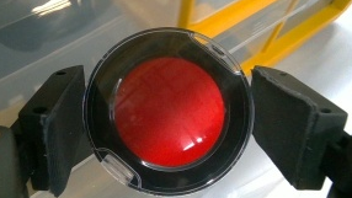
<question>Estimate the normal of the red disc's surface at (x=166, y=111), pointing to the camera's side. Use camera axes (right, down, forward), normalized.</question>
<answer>x=0.14, y=-0.18, z=-0.98</answer>
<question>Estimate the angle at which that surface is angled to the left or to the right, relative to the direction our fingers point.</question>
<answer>3° right</answer>
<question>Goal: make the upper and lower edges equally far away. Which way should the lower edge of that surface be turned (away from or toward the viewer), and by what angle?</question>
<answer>turn it 8° away from the viewer</answer>
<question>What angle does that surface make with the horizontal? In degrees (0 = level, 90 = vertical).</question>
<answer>21°</answer>
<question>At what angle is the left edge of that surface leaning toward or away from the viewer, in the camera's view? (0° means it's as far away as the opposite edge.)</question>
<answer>6° toward</answer>
